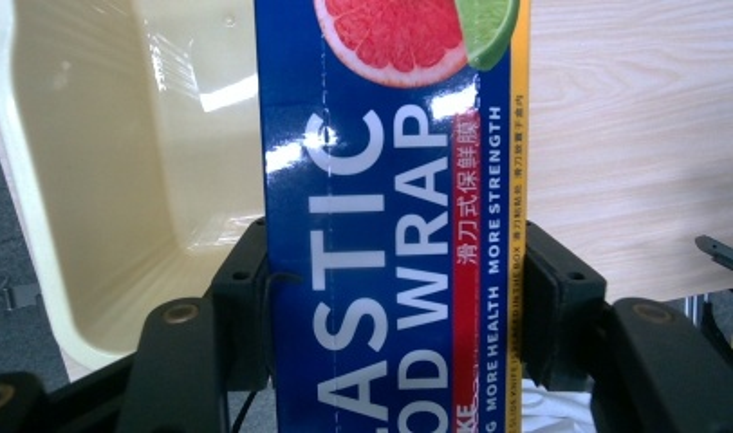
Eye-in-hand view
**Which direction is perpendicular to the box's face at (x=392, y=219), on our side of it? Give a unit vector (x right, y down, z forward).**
x=0.07, y=0.12, z=-0.99

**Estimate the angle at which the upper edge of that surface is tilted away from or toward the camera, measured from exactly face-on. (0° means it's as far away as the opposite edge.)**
7 deg toward the camera.

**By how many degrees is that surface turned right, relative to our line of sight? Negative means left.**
8

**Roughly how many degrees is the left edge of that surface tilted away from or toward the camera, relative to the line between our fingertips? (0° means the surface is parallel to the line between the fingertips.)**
2 deg toward the camera.

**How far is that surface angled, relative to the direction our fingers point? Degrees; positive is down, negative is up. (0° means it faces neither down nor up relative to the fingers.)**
-11

